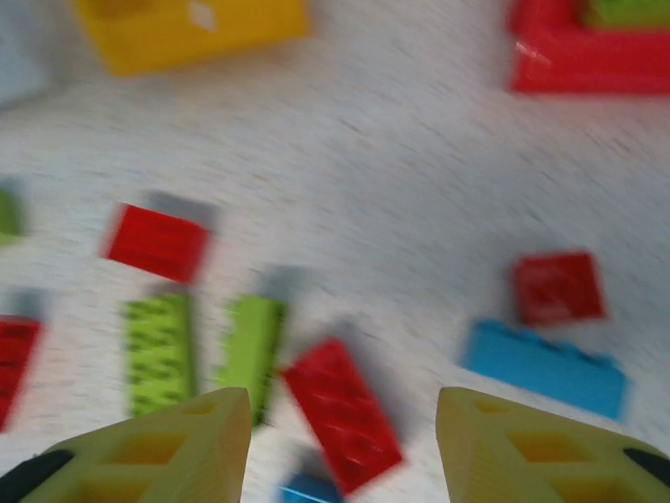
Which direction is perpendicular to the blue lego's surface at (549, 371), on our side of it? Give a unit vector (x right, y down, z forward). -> [-0.17, -0.18, -0.97]
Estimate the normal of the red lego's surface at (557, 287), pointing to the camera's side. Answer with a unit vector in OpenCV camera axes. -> [-0.30, -0.17, -0.94]
